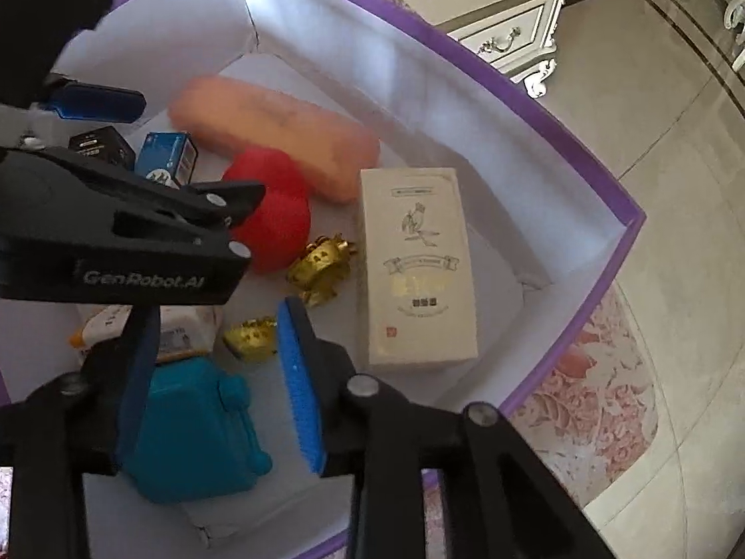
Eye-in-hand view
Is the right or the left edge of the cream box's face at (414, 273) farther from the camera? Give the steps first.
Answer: Normal (right, down, forward): x=0.10, y=-0.29, z=-0.95
Result: right
